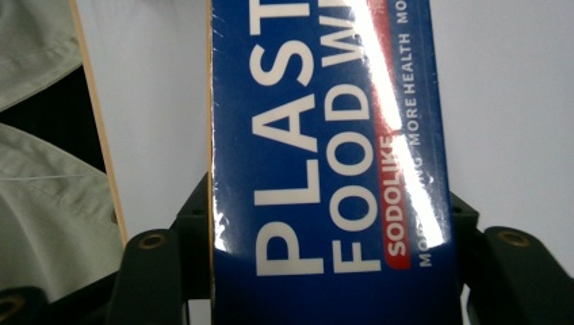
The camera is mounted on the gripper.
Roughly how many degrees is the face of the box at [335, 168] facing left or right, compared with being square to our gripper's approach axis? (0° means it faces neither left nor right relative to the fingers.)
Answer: 1° left
